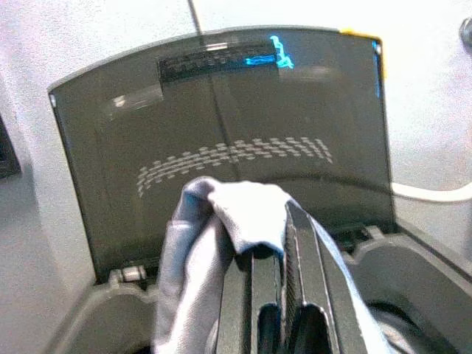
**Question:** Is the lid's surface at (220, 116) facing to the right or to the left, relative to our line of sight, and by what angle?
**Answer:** 2 degrees to the right.

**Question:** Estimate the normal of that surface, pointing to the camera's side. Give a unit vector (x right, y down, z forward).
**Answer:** [0.08, 0.22, -0.97]

